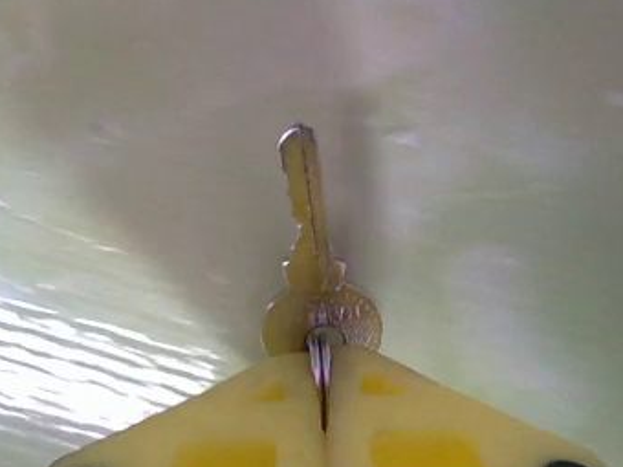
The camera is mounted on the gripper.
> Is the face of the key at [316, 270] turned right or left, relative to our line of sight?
left
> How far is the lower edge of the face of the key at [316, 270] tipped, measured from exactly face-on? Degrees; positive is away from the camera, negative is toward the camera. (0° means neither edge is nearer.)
8
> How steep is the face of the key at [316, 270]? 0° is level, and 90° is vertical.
3°
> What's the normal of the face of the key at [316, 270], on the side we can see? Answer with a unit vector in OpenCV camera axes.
(-0.18, 0.10, -0.98)
